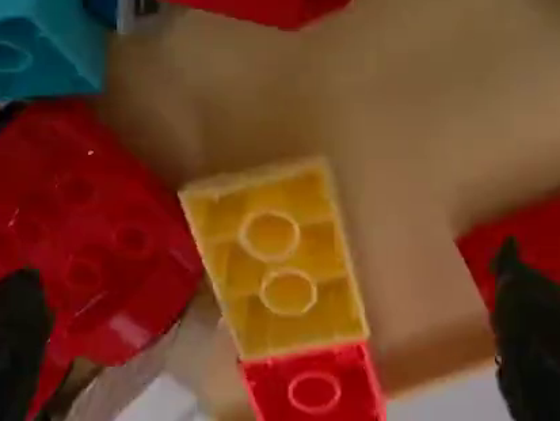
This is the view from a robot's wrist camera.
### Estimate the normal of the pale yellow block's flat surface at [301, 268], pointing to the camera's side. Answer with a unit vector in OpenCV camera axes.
[-0.01, 0.50, -0.87]

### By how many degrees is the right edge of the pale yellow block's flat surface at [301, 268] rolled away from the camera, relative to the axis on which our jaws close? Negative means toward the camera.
-1

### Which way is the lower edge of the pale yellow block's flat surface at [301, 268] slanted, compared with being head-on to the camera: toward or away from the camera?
Away.

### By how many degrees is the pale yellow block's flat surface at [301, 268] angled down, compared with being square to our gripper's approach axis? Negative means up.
-8

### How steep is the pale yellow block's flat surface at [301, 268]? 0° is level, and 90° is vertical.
2°.

